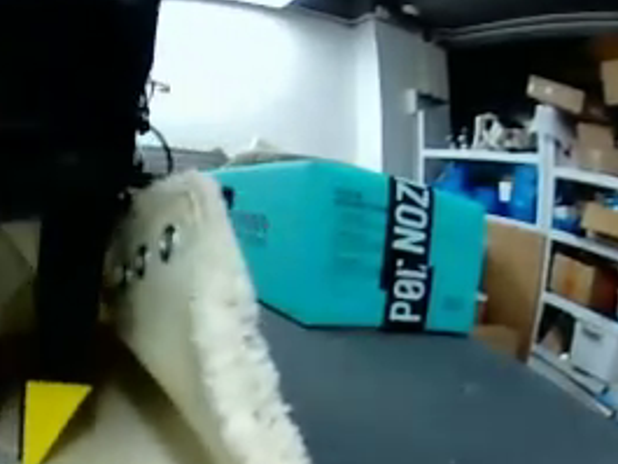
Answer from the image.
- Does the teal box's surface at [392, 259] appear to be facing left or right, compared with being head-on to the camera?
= right
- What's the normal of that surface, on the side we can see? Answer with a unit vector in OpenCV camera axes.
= [0.49, 0.09, -0.86]
